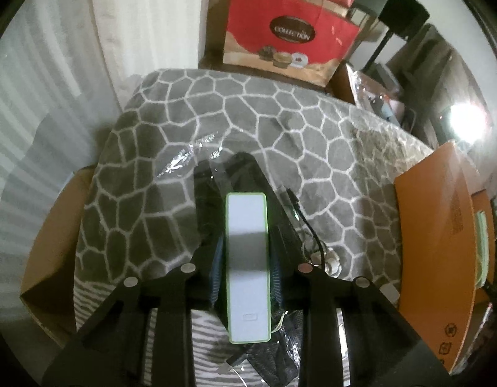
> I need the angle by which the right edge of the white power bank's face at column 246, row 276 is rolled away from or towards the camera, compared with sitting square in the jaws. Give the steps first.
Normal (right, down, forward): [0.01, -0.33, -0.94]
Line between the fingertips: [1.00, 0.01, 0.02]
Result: Towards the camera by 1 deg
